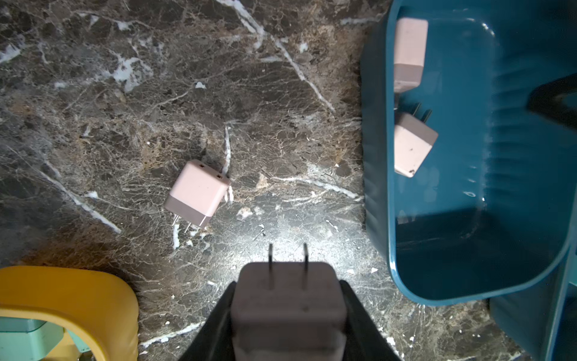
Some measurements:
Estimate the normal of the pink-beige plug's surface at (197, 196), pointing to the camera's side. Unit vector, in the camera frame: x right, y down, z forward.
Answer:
[0.12, 0.17, -0.98]
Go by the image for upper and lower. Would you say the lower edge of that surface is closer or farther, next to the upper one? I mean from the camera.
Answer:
farther
